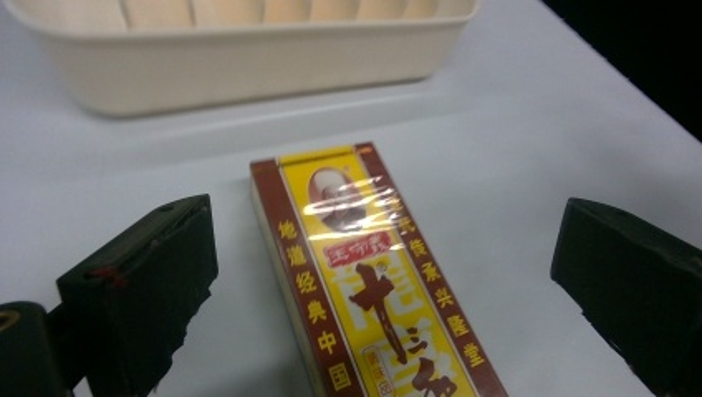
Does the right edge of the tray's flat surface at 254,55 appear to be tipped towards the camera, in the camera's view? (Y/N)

N

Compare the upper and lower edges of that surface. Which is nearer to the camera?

upper

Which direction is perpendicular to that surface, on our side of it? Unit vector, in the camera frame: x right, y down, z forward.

[0.38, 0.88, -0.30]

